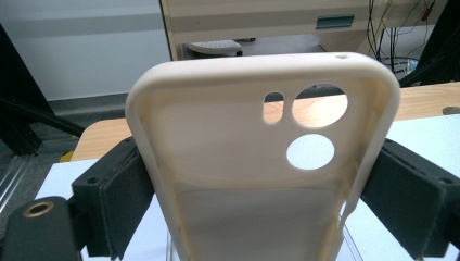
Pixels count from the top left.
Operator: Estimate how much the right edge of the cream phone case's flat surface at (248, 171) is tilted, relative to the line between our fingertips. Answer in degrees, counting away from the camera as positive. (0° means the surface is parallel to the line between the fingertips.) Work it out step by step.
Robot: Normal (right, down, forward): x=0.02, y=0.52, z=-0.86
Line between the fingertips: x=1.00, y=0.00, z=0.00
Result: 1
